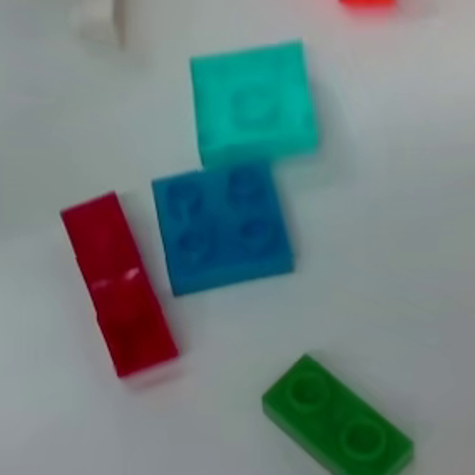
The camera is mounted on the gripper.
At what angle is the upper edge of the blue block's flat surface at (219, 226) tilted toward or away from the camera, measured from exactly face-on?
away by 27°

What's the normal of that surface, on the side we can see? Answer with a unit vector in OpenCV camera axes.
[-0.06, -0.45, -0.89]

